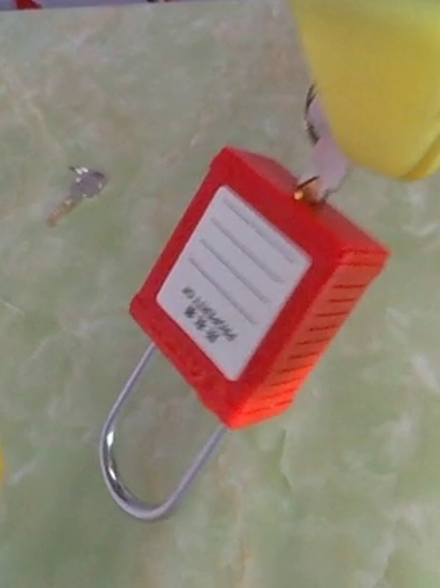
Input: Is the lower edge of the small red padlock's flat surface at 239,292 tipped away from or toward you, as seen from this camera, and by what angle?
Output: toward by 1 degree
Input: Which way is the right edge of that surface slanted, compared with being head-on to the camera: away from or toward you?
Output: toward
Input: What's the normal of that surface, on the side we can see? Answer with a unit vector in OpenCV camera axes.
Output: [-0.62, -0.02, -0.78]
